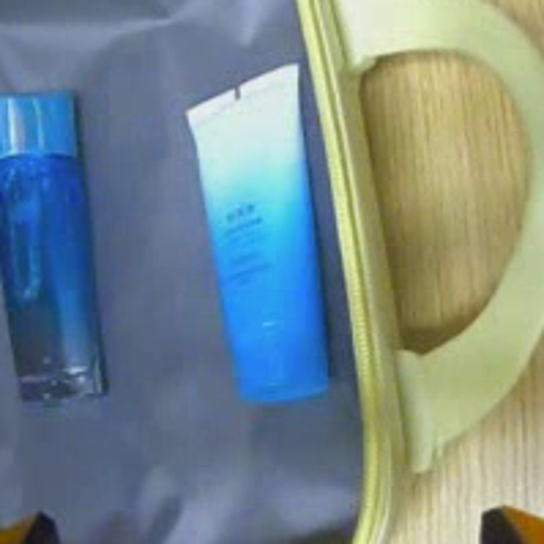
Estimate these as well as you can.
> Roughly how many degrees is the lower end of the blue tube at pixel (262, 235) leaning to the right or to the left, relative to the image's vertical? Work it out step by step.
Ends: lower (288, 401); upper (236, 70)
Result: 9 degrees right
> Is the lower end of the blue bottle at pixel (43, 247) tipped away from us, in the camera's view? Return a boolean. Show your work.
Ends: lower (64, 400); upper (27, 94)
Axis, upper to lower (right, down, forward): x=0.17, y=0.97, z=-0.17
Result: false
